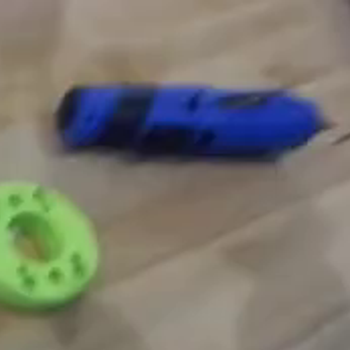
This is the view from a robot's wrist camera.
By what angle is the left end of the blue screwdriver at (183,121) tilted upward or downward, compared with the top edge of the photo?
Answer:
4 degrees up
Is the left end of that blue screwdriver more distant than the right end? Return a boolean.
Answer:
false
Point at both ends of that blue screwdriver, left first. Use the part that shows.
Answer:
(57,114) and (325,130)
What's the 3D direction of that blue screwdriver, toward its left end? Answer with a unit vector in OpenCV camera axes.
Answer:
[-0.80, -0.08, -0.60]
